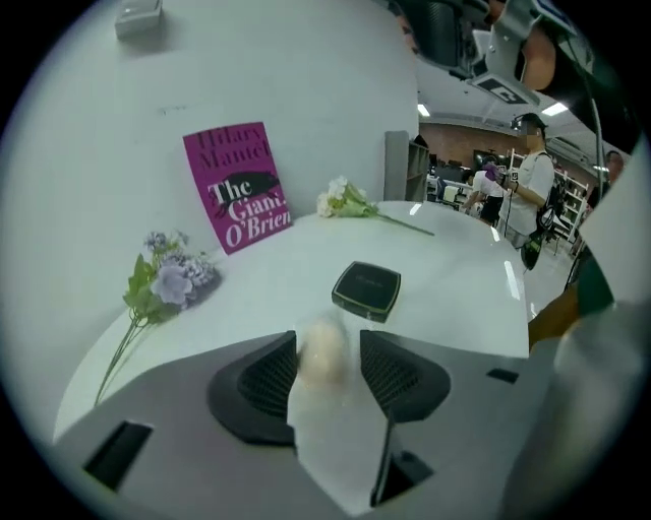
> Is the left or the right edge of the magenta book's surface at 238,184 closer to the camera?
The left edge.
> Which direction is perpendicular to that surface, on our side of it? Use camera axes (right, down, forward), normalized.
x=0.63, y=0.23, z=-0.74
